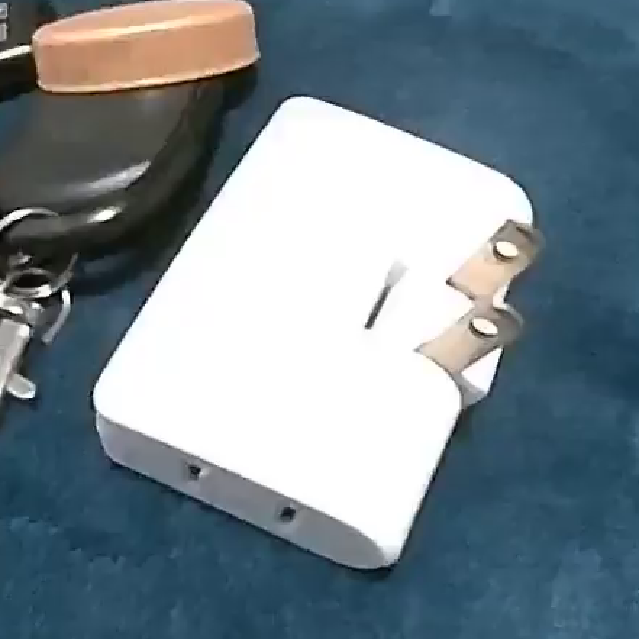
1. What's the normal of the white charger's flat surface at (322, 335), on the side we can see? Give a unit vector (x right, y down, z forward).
(0.16, -0.54, -0.83)
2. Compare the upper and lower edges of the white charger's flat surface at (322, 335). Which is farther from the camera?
The upper edge.
